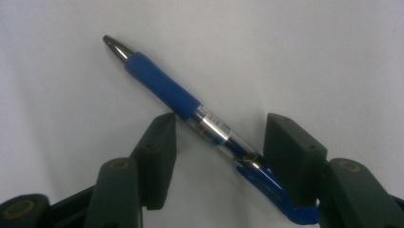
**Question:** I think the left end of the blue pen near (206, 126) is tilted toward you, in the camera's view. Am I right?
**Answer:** Yes

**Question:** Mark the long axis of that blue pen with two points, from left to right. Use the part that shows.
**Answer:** (106, 34) and (314, 225)

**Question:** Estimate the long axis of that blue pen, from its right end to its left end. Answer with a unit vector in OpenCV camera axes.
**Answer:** (-0.73, -0.68, -0.10)

